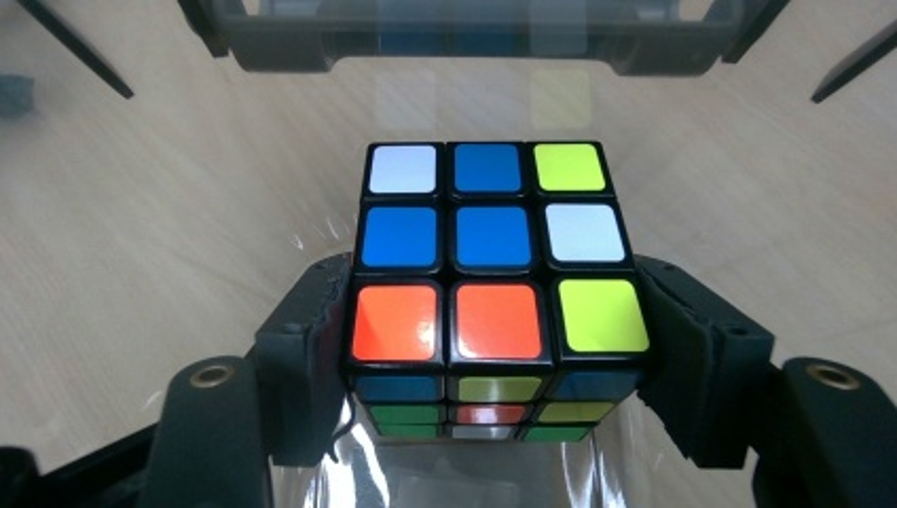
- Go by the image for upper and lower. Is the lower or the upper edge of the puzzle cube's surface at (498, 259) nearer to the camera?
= Lower.
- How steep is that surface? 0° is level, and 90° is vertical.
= 16°.
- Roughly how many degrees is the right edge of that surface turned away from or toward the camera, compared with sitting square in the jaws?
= 1° toward.
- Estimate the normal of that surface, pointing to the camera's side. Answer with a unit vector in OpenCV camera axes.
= x=-0.01, y=-0.52, z=-0.86
